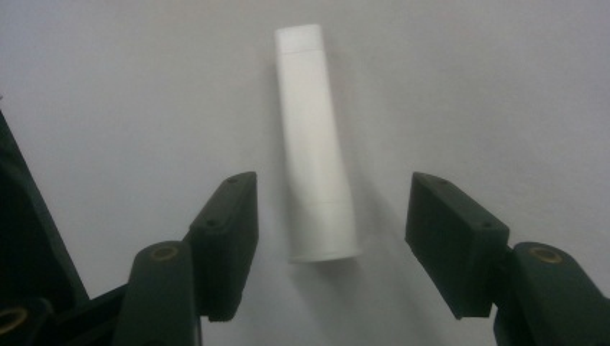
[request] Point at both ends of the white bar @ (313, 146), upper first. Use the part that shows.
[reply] (296, 26) and (328, 259)
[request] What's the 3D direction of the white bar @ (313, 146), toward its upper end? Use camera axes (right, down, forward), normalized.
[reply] [-0.12, -0.96, 0.26]
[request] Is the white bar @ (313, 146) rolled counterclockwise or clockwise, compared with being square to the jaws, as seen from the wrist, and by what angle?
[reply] counterclockwise by 9°
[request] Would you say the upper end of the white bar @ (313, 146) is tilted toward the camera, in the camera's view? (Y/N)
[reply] N
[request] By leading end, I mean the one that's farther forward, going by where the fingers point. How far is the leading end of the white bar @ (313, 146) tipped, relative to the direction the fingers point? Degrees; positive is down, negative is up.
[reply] -57
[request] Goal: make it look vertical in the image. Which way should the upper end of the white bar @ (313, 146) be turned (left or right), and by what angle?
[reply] turn it right by 8°
